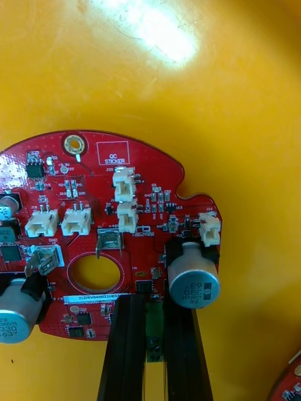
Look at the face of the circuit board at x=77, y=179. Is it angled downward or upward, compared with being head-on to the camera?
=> down
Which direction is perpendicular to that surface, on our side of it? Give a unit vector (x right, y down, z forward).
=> x=0.03, y=0.41, z=-0.91
